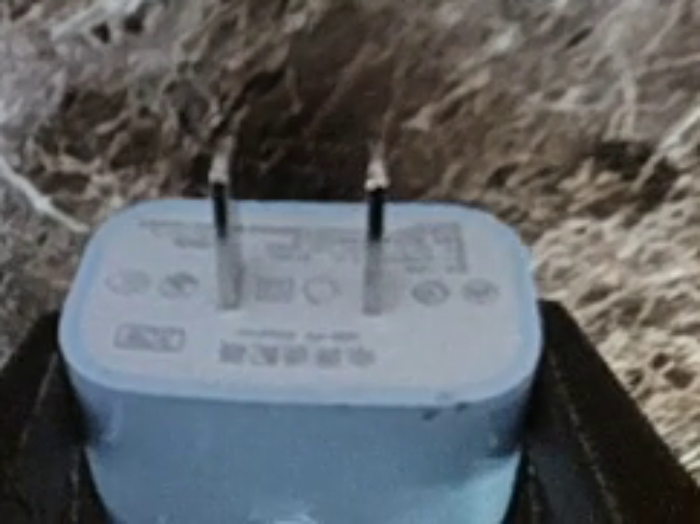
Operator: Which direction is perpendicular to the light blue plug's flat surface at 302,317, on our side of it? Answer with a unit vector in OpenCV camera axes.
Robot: [0.02, -0.68, -0.74]
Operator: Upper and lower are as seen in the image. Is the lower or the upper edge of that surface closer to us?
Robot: lower
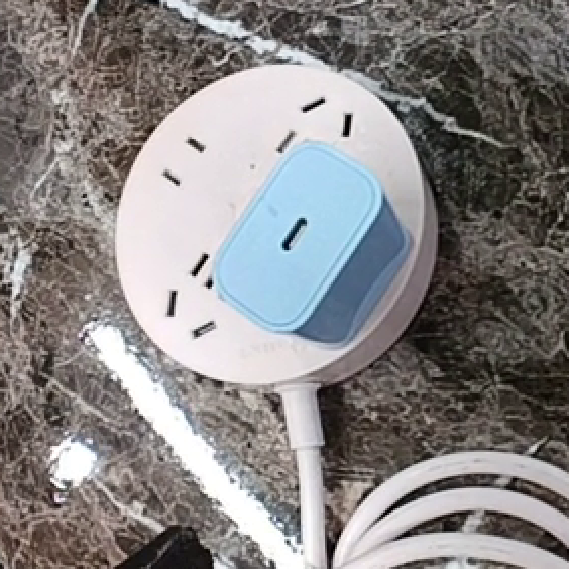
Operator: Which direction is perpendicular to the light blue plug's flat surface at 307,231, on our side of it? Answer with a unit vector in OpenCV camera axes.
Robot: [-0.31, -0.19, -0.93]
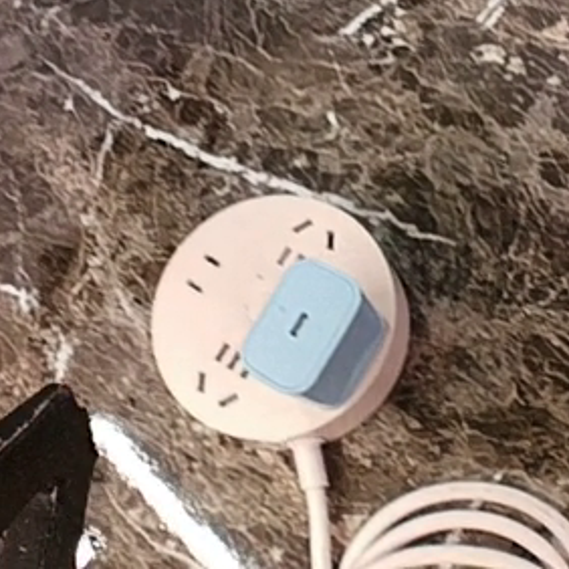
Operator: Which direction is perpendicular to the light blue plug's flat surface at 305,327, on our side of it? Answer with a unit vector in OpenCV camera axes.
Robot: [-0.31, -0.31, -0.90]
